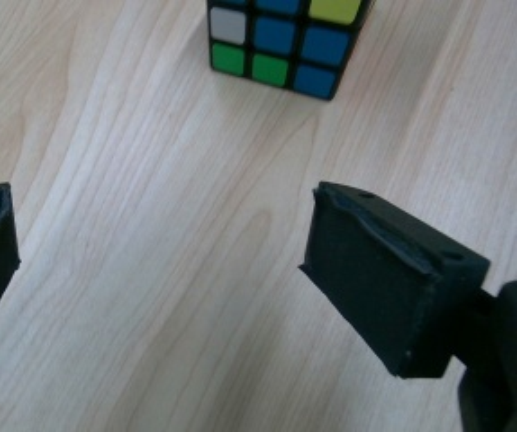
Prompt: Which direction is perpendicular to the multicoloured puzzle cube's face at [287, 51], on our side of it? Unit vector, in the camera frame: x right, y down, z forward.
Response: [-0.36, 0.83, -0.43]

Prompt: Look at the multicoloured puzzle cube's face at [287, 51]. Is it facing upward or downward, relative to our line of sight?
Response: down

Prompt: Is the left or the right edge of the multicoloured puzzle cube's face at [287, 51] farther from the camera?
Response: left

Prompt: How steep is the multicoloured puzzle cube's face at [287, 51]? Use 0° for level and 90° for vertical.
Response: 86 degrees

